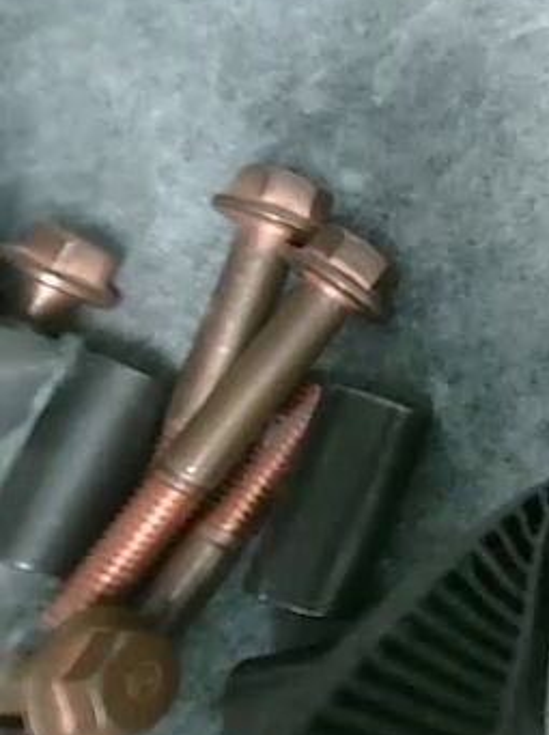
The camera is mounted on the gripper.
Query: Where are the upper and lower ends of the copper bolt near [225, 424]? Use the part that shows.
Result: [367, 244] and [63, 634]
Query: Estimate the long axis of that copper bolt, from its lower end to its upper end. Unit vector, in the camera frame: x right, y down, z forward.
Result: (0.58, -0.82, -0.04)
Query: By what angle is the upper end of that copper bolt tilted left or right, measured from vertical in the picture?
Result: 38° right
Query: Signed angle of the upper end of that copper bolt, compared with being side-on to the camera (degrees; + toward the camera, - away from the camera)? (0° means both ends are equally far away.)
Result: 6
